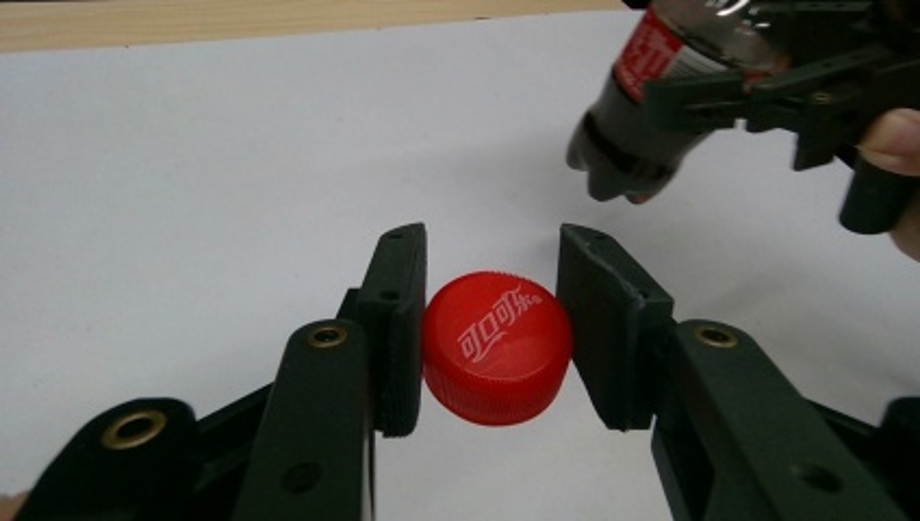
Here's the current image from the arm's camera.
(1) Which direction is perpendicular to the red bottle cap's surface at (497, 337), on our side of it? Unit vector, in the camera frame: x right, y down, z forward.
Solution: (0.08, -0.56, -0.83)
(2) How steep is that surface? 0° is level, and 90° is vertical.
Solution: 10 degrees
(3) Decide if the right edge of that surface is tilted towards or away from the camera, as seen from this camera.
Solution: away from the camera
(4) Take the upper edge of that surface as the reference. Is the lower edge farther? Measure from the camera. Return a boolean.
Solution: false
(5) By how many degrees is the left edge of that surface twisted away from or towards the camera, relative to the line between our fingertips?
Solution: towards the camera by 4 degrees
